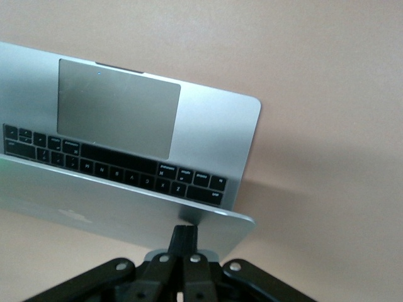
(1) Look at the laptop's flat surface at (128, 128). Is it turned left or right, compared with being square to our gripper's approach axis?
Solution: Left.
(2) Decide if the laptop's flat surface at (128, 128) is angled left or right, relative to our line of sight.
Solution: Left.
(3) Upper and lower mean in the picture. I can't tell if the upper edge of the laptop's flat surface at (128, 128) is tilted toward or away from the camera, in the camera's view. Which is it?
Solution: Toward the camera.
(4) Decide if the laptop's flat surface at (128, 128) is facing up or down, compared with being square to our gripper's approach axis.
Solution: Down.
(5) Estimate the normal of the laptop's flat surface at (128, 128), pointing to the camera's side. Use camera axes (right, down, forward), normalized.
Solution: [-0.14, 0.25, -0.96]
